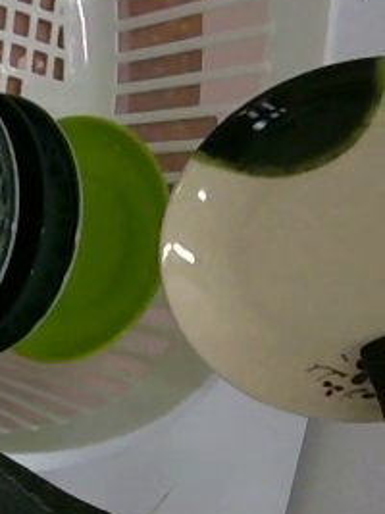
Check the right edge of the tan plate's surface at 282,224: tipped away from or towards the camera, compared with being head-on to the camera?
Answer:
Towards
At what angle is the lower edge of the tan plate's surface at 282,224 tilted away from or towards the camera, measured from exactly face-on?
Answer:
3 degrees away
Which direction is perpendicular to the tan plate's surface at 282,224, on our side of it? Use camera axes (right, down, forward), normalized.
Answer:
(-0.25, 0.08, -0.97)
